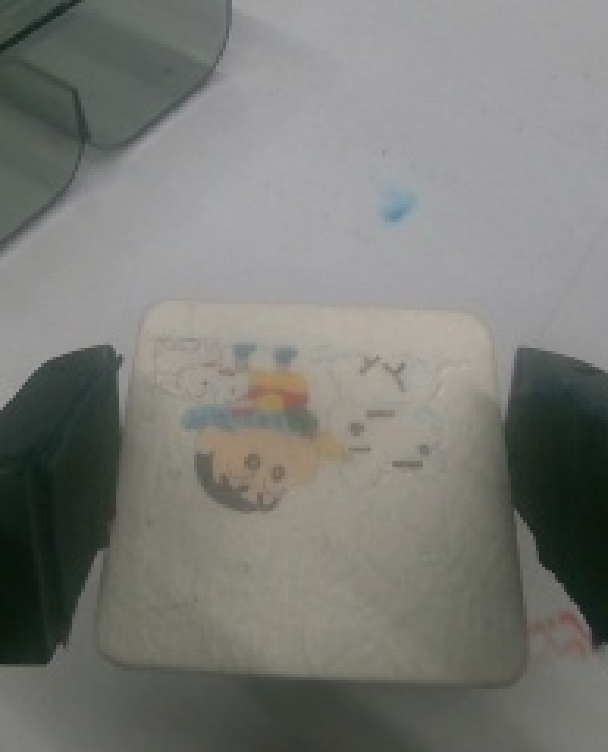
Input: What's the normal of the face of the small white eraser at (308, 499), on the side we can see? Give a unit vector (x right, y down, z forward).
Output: [0.05, -0.36, -0.93]
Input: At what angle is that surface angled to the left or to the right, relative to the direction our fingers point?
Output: 1° left
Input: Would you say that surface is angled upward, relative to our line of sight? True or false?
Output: true
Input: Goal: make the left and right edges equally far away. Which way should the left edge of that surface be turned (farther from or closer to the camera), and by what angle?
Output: turn it 3° farther from the camera
